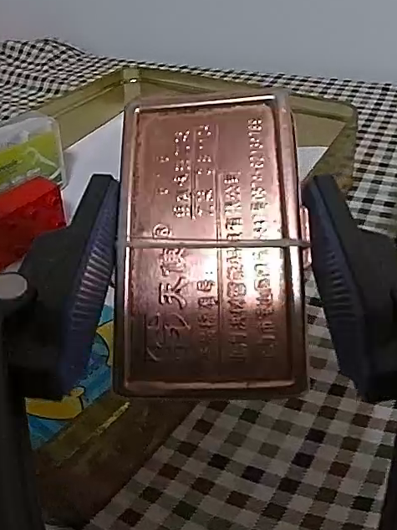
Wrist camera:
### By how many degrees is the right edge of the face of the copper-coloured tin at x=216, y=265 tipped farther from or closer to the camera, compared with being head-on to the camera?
4° closer

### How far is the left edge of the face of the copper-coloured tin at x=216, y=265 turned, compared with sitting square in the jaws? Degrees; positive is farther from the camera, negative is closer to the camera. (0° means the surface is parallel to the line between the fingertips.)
5

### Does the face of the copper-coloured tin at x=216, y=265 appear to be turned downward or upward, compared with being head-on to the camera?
Up

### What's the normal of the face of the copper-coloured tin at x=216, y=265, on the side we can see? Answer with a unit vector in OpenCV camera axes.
[-0.09, -0.24, -0.97]

